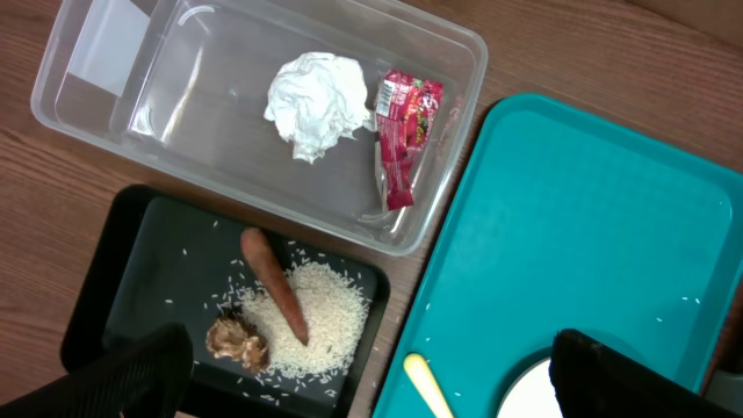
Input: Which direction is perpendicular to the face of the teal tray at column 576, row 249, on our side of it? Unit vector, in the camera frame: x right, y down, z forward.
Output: (0.02, -0.02, -1.00)
